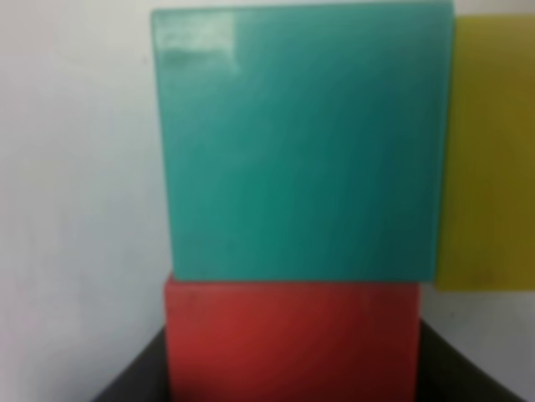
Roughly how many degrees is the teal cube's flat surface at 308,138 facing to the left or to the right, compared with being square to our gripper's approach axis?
left by 1°

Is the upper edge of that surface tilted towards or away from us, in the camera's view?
towards

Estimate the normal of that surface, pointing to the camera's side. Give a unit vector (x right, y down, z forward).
(0.01, 0.31, -0.95)

